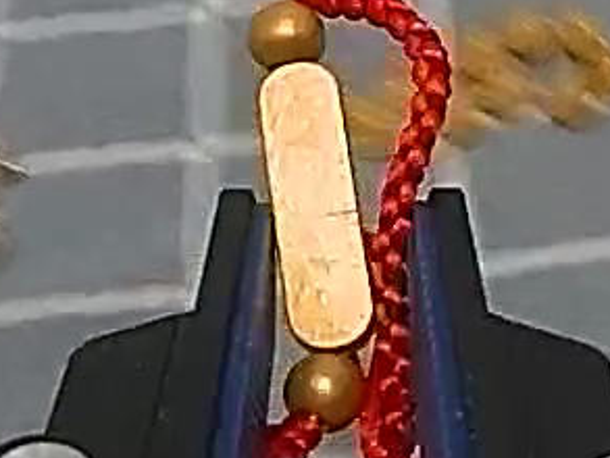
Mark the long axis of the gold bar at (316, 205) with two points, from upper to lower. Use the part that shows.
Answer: (295, 61) and (337, 348)
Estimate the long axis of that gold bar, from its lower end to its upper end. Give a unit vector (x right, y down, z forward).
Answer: [-0.12, -0.87, 0.47]
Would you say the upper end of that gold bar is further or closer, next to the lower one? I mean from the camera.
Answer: Further.
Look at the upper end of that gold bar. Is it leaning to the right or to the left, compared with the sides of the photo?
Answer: Left.
